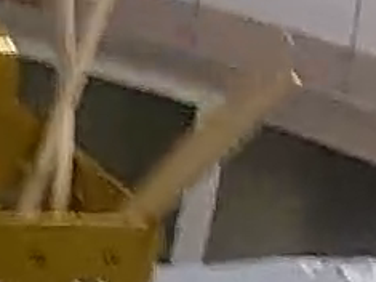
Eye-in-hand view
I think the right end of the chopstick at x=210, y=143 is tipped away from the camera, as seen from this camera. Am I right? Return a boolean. false
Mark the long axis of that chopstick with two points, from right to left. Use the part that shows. x=290, y=67 and x=128, y=219
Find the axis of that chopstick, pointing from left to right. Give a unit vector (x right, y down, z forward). [0.69, -0.63, -0.35]
